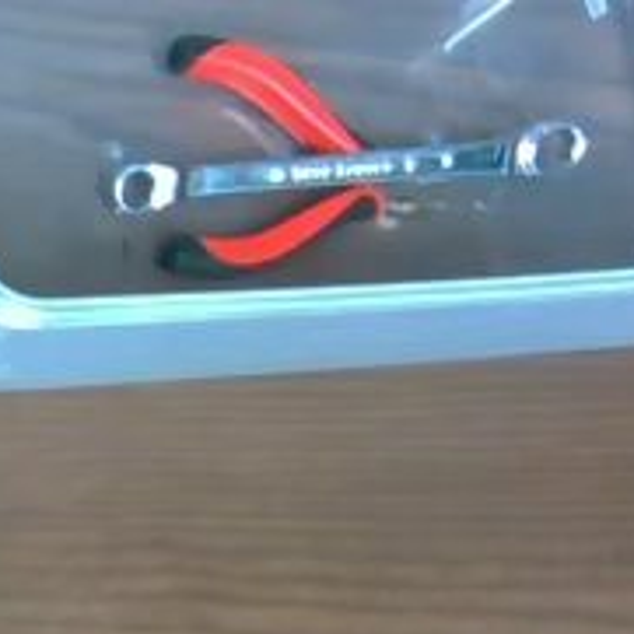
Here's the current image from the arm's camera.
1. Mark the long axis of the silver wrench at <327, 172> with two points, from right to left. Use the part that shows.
<584, 151> and <110, 189>
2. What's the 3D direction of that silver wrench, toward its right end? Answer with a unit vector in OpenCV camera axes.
[0.81, -0.04, 0.58]
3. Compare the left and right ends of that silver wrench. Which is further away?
The right end.
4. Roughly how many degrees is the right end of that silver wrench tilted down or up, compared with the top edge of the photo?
Up by 5 degrees.
